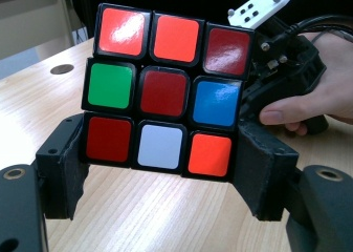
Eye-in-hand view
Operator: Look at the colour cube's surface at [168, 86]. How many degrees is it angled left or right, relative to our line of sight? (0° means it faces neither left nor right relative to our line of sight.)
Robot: 7 degrees right.
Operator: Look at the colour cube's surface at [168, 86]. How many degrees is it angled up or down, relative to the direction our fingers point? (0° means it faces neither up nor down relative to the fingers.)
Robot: 15 degrees up.
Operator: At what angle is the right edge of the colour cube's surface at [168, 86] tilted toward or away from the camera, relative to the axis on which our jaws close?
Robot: 2 degrees toward the camera.
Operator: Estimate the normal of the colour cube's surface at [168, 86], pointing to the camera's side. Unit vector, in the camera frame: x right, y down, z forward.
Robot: (0.16, 0.04, -0.99)
